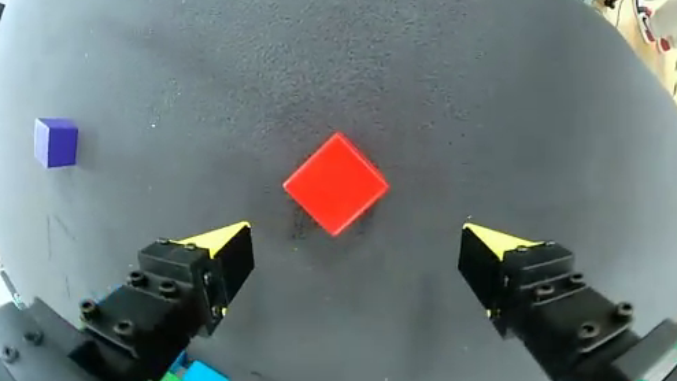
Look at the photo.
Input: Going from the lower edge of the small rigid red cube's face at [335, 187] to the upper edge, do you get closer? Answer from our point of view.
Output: Yes.
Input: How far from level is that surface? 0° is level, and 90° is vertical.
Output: 1°.
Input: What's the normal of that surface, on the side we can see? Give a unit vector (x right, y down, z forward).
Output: (-0.07, 0.20, -0.98)
